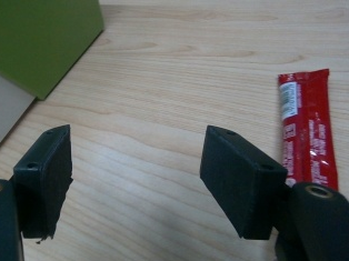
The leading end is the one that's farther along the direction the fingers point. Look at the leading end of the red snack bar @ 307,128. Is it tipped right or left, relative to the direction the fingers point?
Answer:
right
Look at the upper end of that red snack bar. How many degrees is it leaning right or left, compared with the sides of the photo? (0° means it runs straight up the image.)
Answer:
left by 5°
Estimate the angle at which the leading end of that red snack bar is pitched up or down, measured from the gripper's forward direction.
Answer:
up by 37°
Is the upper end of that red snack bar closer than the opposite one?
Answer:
no
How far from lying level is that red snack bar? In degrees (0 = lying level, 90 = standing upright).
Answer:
0°
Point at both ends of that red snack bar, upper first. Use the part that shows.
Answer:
302,70 and 313,188
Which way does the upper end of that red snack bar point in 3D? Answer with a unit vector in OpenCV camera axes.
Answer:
(0.23, -0.75, 0.62)
